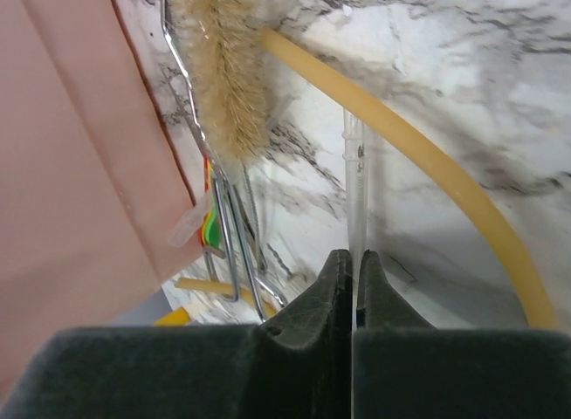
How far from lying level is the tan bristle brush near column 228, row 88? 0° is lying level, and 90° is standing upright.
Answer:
1 degree
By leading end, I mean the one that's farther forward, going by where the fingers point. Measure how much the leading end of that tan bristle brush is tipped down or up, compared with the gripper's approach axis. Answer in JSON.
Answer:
{"direction": "up", "degrees": 73}
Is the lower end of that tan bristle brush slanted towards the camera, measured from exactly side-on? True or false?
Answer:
false
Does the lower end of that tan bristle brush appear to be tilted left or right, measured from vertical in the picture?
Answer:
right
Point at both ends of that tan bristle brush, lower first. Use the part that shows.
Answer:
column 241, row 166 and column 215, row 0
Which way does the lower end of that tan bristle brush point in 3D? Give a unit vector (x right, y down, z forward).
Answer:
(0.08, 0.84, 0.54)
